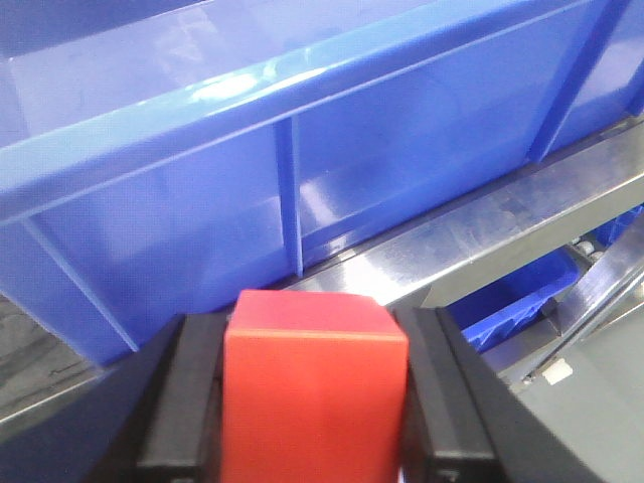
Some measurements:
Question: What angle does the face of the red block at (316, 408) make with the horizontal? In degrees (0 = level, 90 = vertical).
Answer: 45°

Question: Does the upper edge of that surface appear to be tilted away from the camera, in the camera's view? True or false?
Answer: false

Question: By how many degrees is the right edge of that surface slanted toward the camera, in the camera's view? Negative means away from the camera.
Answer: -6

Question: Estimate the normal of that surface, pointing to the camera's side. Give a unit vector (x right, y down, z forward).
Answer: x=0.10, y=0.18, z=-0.98

